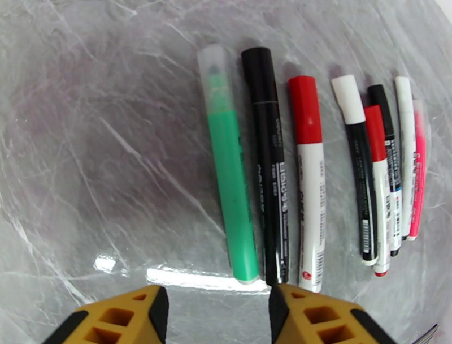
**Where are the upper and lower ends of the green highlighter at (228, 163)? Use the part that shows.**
(210, 45) and (245, 283)

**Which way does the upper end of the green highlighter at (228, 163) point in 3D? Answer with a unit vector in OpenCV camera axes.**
(-0.15, -0.99, -0.08)

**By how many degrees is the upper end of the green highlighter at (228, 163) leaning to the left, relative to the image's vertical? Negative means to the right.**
8

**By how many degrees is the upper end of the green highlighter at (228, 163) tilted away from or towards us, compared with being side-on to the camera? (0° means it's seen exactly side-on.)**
4 degrees towards

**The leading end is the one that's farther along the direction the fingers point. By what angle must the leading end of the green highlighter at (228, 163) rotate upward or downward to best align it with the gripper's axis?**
Turn it 69 degrees down

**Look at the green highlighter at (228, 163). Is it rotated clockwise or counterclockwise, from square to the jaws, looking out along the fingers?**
CCW

